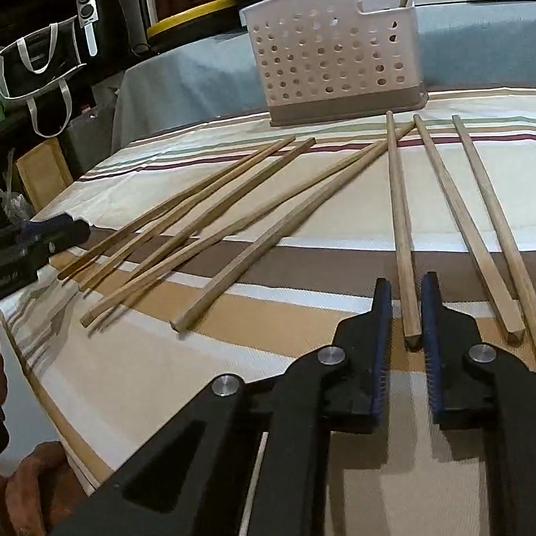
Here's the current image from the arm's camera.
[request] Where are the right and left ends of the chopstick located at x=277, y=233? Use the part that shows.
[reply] x=388, y=142 and x=173, y=328
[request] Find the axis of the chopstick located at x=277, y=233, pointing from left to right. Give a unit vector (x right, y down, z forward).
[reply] [0.68, -0.62, 0.40]
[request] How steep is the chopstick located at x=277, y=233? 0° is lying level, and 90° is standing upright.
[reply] 1 degree
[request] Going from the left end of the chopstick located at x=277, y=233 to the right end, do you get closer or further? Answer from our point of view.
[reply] Further
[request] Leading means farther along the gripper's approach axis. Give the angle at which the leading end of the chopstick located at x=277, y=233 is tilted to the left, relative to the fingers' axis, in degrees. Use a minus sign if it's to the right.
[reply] -28
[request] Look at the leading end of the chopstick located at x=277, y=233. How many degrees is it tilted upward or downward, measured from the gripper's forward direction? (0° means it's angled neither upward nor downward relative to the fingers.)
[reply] 20 degrees upward
